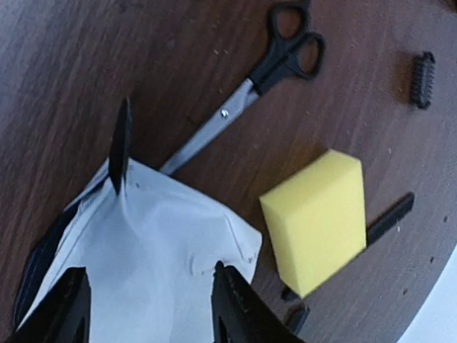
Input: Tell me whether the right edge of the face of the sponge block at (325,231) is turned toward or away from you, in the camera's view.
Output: Away from me
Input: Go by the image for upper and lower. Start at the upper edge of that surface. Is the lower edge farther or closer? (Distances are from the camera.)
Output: Farther
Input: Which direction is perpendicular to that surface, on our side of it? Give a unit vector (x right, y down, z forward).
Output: (0.47, 0.33, -0.82)
